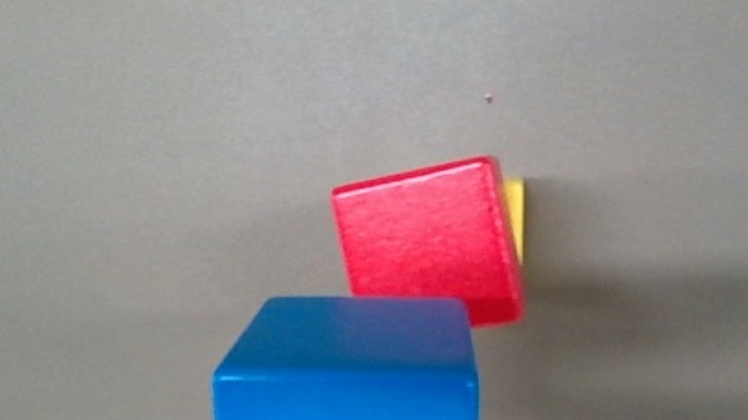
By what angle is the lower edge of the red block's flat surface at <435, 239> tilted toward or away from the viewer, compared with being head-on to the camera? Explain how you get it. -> Normal (right, down, forward): [-0.25, 0.09, -0.96]
Result: Away by 8 degrees
